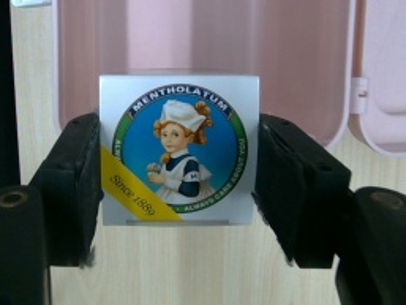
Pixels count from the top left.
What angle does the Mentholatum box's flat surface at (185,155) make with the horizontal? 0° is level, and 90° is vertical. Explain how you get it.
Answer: Normal (right, down, forward): [0.14, 0.25, -0.96]
Up: [0.18, 0.26, -0.95]
Result: 2 degrees
